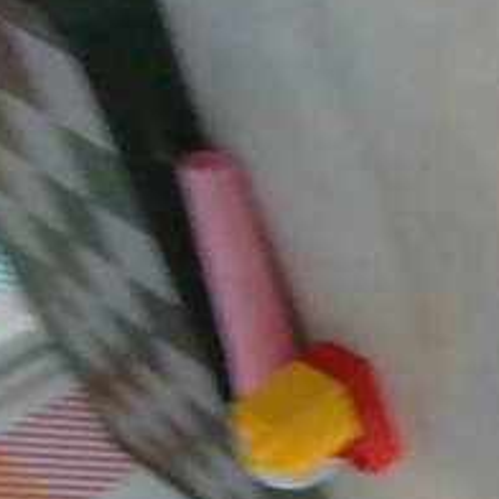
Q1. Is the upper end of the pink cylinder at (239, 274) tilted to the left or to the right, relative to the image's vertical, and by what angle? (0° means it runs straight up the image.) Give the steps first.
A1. Ends: upper (207, 151); lower (270, 390)
Result: 15 degrees left

